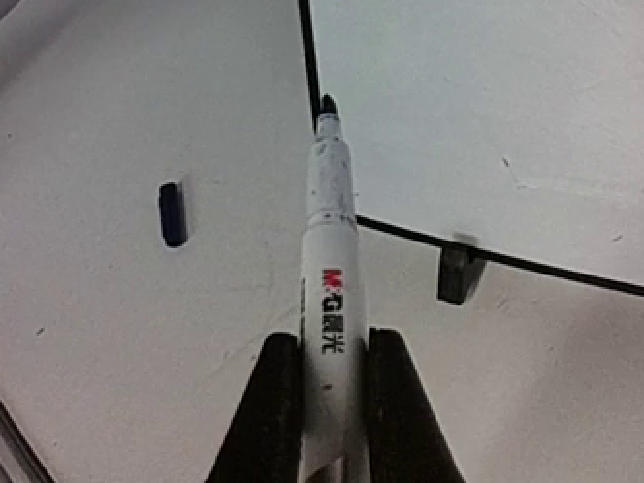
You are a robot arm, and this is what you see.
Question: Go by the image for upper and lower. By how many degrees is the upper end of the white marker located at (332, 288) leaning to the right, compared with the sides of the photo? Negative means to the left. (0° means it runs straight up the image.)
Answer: 1

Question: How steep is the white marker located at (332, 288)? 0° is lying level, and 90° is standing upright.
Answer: 18 degrees

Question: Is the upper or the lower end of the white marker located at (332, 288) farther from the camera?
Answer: The upper end

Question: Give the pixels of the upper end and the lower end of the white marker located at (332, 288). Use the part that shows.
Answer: (335, 96) and (329, 482)

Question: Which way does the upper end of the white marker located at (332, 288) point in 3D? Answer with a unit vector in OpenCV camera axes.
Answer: (0.03, -0.75, 0.66)

